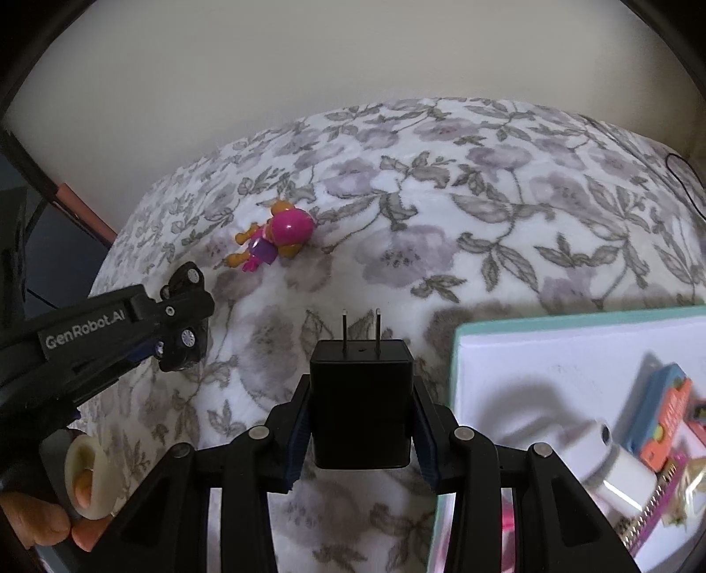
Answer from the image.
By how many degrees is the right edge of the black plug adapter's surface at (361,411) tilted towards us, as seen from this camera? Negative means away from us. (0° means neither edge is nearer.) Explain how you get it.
Normal (right, down, forward): x=-0.07, y=0.05, z=-1.00
Result: 2

